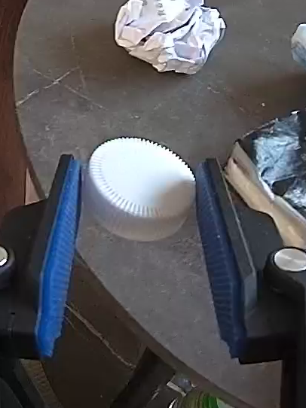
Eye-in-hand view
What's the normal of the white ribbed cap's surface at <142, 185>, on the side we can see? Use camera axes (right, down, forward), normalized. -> x=0.22, y=-0.57, z=-0.79
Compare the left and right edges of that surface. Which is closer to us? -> the left edge
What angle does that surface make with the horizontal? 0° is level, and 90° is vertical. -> 4°
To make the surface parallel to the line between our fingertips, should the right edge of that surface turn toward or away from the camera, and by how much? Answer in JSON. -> {"turn": "toward", "degrees": 11}
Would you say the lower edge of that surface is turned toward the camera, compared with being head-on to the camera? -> yes
